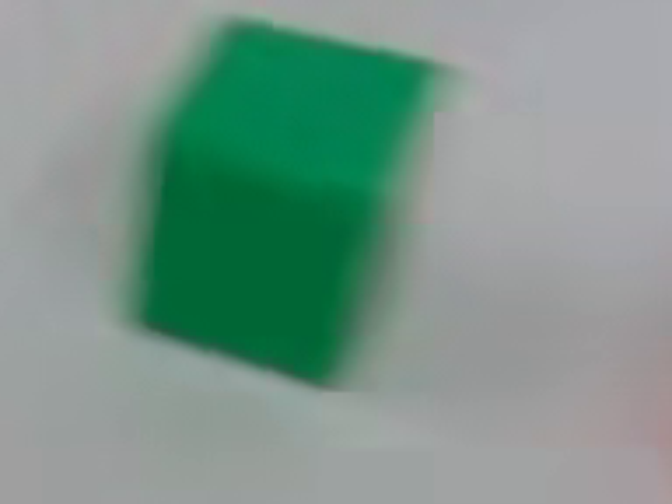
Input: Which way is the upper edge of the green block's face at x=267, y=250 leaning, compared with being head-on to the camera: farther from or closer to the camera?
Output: closer
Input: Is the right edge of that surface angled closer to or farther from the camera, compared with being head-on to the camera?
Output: closer
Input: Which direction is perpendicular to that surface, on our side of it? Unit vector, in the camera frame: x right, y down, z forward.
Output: (-0.26, 0.43, -0.86)
